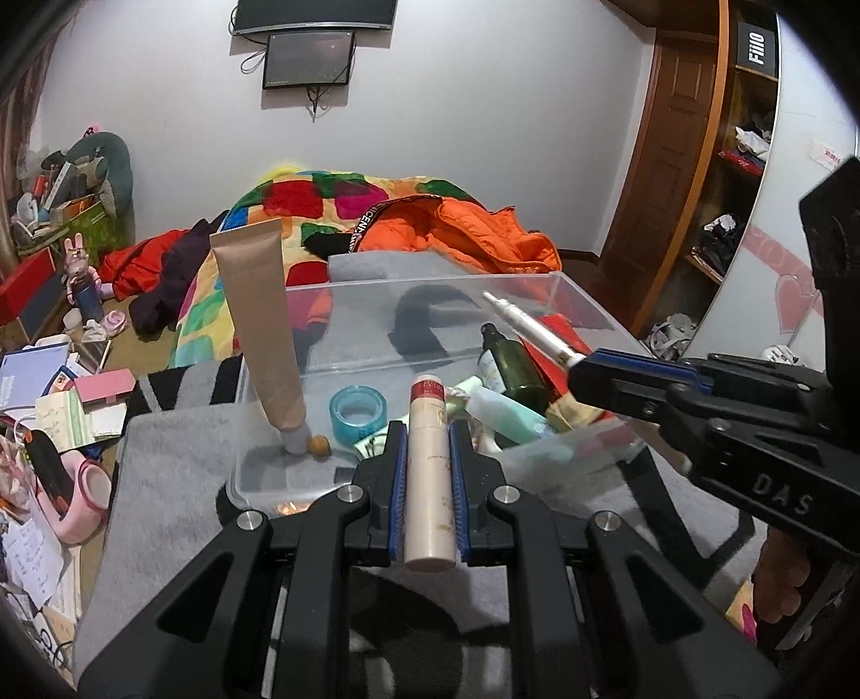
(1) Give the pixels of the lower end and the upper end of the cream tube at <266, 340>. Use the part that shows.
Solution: <300, 453> and <245, 224>
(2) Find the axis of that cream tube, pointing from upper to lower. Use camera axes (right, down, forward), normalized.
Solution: [-0.06, 0.82, 0.57]
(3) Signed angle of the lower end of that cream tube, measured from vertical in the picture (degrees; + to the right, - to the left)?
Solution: 14
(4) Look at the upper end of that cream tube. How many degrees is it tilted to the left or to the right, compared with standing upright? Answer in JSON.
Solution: {"direction": "left", "degrees": 1}
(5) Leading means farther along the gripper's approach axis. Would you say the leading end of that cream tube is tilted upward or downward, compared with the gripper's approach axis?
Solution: Down
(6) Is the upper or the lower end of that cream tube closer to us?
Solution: Upper
